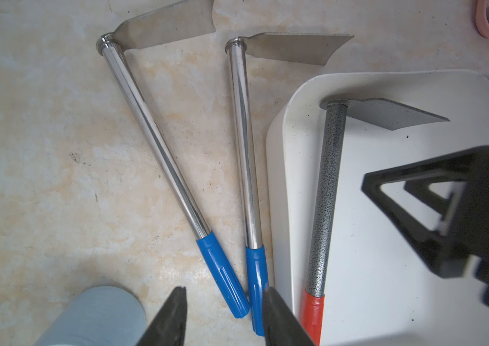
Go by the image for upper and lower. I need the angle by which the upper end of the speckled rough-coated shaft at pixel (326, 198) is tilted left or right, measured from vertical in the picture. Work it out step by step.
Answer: Ends: upper (338, 103); lower (313, 295)
Result: 7° right
